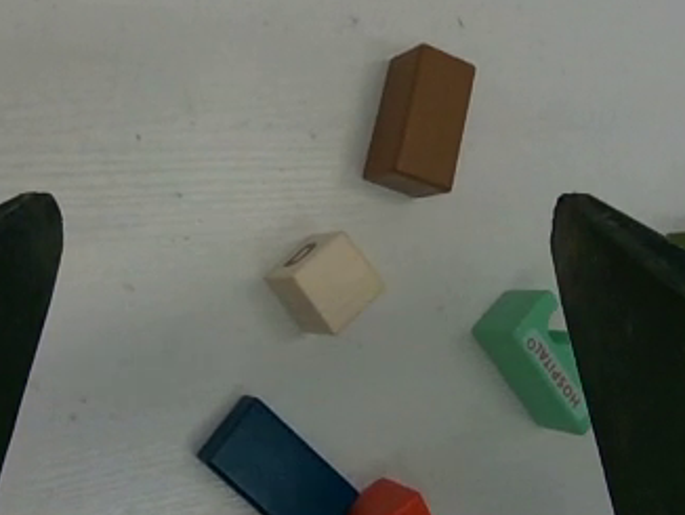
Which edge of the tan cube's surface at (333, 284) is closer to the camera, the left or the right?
Left.
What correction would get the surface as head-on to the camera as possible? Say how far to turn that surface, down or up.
Turn it down by 1°.
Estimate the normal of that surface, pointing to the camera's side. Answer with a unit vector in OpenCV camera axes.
[0.44, -0.05, -0.90]
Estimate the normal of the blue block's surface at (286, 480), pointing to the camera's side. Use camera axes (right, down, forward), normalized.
[0.42, -0.05, -0.91]
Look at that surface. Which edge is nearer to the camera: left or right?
Left.
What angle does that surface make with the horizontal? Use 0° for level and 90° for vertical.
1°.
